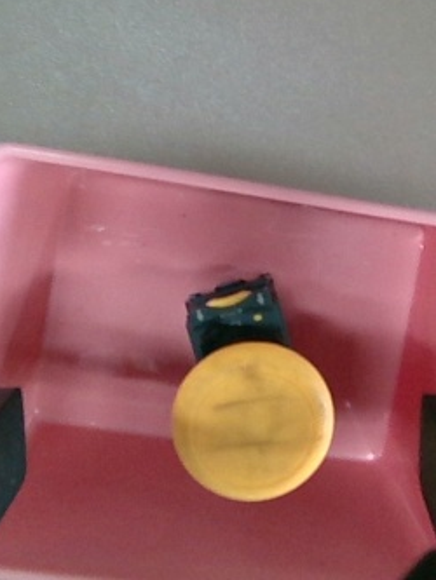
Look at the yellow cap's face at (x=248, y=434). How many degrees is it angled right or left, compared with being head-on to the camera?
right by 3 degrees
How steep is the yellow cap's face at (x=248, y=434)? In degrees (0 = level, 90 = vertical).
4 degrees
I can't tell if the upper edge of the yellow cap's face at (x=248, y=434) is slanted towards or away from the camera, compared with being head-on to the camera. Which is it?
towards the camera
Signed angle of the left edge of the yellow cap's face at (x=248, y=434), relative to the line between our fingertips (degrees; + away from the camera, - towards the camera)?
-4
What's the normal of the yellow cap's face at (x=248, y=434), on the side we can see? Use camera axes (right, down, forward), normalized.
[-0.01, 0.19, -0.98]
